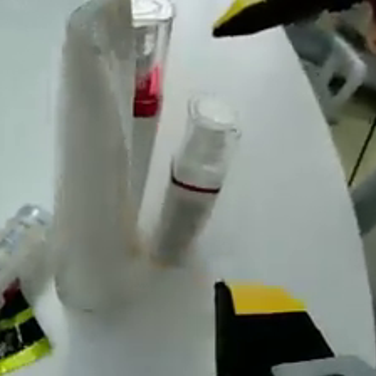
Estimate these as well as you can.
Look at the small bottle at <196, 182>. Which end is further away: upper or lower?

The lower end.

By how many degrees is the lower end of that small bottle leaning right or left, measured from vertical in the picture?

20 degrees left.

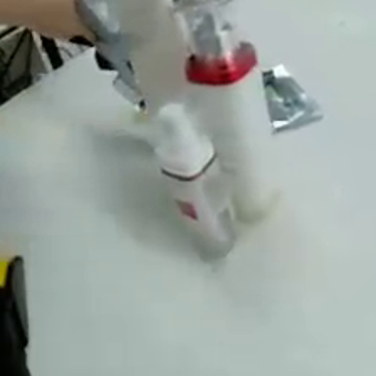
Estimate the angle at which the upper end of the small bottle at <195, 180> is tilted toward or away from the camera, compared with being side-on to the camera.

37 degrees toward the camera.

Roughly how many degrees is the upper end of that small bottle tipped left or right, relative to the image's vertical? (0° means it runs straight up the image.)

23 degrees left.

